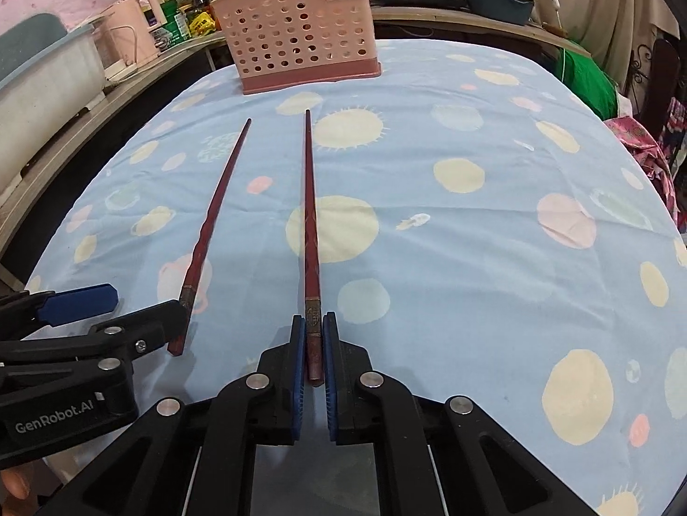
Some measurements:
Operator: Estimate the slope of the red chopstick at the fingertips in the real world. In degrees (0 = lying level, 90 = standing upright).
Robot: 1 degree.
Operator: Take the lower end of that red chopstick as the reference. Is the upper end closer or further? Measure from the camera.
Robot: Further.
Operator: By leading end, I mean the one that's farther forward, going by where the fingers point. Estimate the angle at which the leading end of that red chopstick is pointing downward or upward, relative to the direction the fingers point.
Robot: Up by 37 degrees.
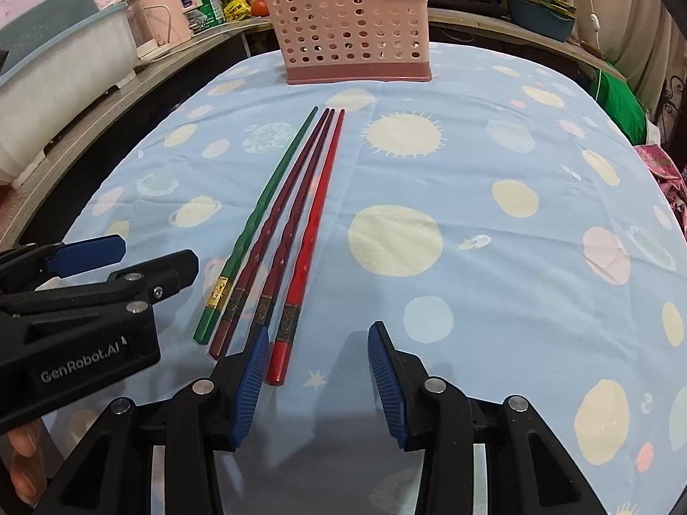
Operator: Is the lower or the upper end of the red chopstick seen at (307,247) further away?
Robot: Upper.
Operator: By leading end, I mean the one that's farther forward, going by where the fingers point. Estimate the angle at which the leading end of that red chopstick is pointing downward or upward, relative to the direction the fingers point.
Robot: Up by 42 degrees.
